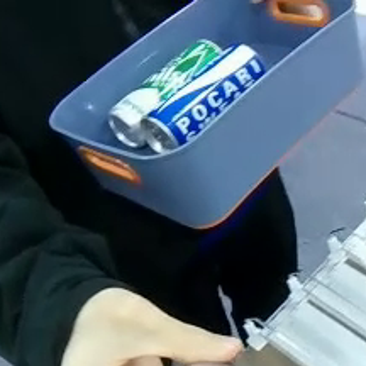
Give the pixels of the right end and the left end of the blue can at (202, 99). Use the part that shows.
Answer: (257, 53) and (150, 146)
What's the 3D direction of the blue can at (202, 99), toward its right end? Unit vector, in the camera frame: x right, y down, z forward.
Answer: x=0.66, y=-0.66, z=0.37
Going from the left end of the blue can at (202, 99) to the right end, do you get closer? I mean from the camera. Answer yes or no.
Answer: no
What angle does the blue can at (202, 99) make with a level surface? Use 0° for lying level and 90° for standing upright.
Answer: 1 degree
